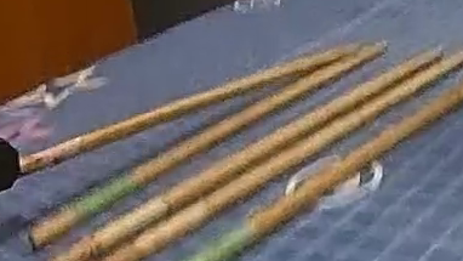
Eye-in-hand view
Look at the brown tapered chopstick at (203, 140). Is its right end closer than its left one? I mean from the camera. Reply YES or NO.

NO

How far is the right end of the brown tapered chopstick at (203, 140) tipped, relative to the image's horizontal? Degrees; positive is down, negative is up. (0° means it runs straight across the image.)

-29

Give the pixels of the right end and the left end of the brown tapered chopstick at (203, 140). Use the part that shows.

(384, 45) and (30, 242)

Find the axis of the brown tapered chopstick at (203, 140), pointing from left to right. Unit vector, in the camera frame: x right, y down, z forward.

(0.71, -0.37, 0.60)

